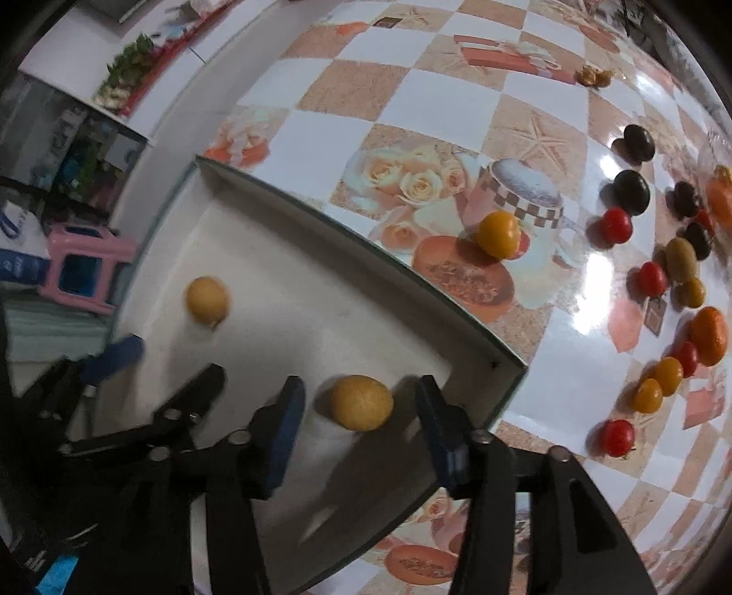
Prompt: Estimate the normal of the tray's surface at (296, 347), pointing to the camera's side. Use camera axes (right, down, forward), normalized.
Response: [-0.19, -0.14, -0.97]

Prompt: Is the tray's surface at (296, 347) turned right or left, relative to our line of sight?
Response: Left

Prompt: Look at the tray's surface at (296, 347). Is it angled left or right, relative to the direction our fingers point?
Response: Left

